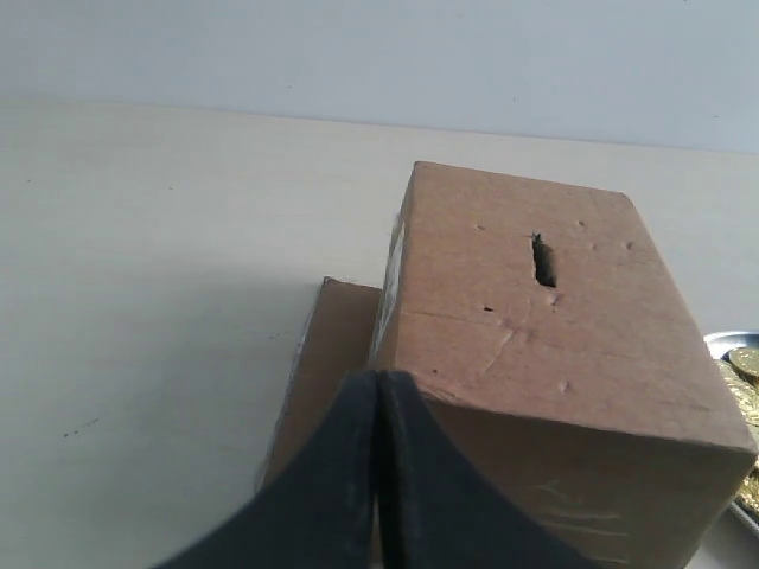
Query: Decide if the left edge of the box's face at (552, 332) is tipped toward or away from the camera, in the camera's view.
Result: toward the camera
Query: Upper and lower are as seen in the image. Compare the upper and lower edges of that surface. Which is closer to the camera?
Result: the lower edge
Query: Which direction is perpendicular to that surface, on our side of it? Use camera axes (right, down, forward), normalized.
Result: x=0.11, y=-0.78, z=-0.61
